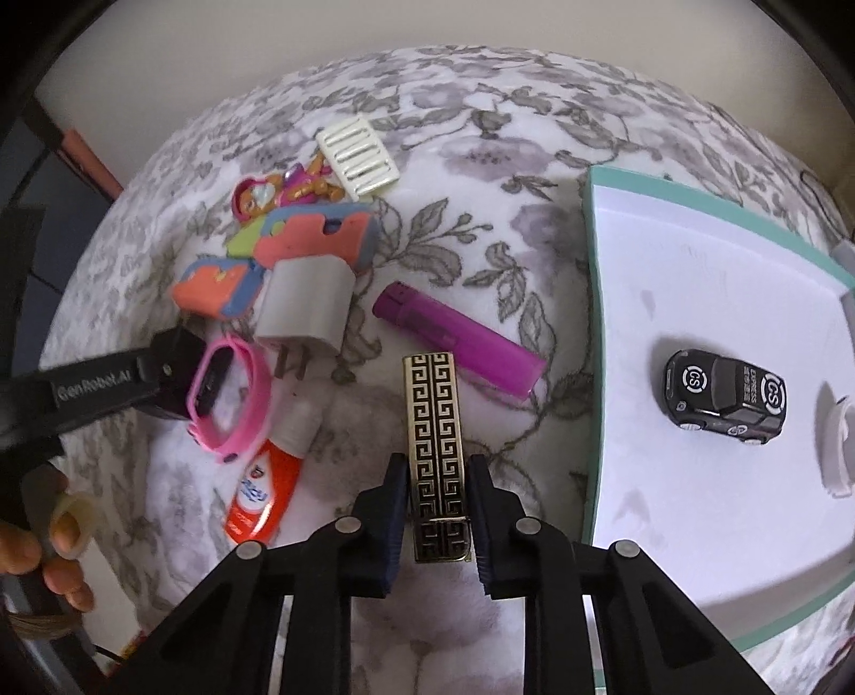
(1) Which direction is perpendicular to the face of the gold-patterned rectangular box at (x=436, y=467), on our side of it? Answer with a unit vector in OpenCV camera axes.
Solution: (-0.04, -0.49, -0.87)
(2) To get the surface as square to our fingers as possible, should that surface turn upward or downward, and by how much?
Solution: Turn it 39 degrees downward.
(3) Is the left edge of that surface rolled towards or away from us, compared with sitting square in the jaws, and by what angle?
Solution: 1 degree away from us.
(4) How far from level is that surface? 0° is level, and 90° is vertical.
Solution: 11 degrees.
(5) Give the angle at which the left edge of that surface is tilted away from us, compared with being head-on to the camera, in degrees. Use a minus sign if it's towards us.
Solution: 1
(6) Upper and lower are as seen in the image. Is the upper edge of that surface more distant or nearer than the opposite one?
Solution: More distant.
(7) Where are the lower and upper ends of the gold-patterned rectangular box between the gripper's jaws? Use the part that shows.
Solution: (x=444, y=562) and (x=426, y=353)
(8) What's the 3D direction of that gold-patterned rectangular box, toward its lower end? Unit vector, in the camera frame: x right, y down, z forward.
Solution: (0.07, 0.88, -0.47)
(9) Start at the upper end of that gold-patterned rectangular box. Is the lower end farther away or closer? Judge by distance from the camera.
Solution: Closer.
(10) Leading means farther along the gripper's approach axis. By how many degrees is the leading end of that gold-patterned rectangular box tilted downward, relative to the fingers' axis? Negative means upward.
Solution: -52
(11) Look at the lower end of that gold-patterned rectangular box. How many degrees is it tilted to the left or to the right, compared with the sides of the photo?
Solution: 5 degrees to the right.
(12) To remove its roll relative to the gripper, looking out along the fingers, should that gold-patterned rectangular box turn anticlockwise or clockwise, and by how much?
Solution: Turn it 6 degrees clockwise.
